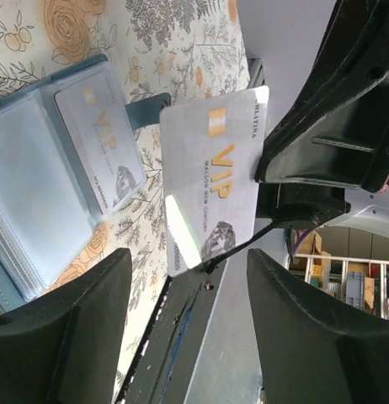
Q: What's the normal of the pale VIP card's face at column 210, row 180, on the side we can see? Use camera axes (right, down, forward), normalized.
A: [0.54, 0.46, -0.71]
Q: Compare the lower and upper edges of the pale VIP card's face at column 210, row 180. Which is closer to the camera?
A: upper
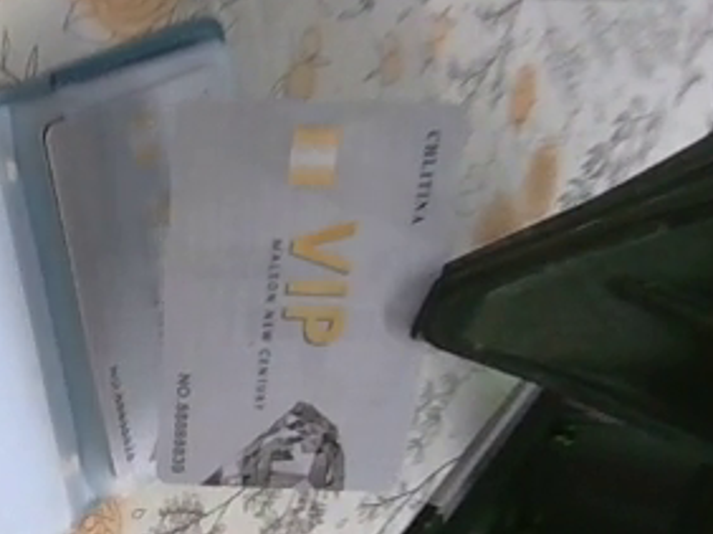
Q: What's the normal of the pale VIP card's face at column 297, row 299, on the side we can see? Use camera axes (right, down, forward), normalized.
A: [0.12, 0.36, -0.92]
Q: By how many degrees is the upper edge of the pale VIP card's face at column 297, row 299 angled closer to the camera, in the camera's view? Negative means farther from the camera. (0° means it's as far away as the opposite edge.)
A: 23
